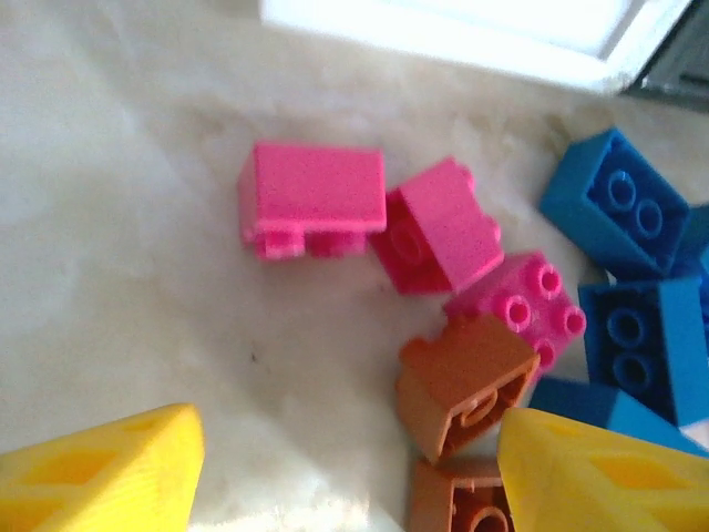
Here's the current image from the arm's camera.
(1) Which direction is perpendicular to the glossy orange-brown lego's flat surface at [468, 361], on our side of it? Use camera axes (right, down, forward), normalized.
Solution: (-0.05, -0.70, -0.71)
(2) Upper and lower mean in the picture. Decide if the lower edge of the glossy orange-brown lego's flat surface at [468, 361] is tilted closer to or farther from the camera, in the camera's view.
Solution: closer
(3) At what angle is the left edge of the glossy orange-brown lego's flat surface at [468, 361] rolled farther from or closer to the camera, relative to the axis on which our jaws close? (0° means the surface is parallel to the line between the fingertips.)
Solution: 4 deg farther
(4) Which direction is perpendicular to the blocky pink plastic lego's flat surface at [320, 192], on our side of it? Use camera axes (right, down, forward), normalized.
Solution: (0.35, -0.09, -0.93)
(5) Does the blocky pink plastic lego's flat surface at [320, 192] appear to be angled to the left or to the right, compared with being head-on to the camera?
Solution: right
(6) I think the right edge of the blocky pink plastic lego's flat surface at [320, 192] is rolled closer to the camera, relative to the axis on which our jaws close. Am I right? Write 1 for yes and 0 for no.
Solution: 0
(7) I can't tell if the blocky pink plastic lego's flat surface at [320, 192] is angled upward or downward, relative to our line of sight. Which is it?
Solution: up
